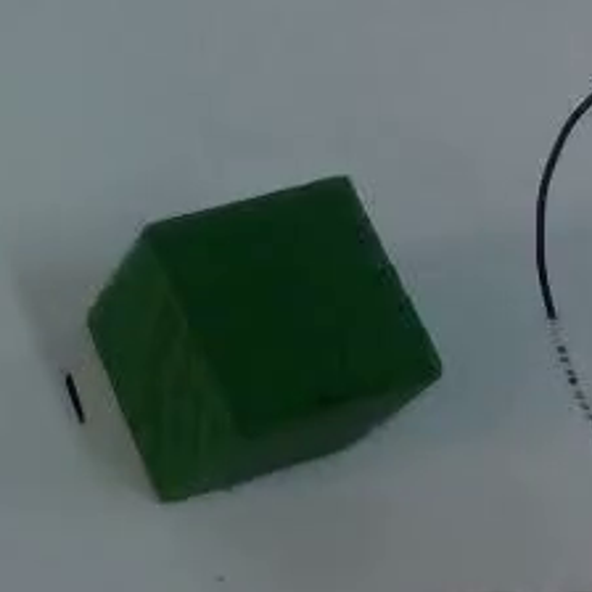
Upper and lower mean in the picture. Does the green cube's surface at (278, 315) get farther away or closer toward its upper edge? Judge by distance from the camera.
farther away

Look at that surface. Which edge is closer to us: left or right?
the left edge

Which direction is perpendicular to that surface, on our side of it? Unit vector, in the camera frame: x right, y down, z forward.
x=0.32, y=-0.40, z=-0.86

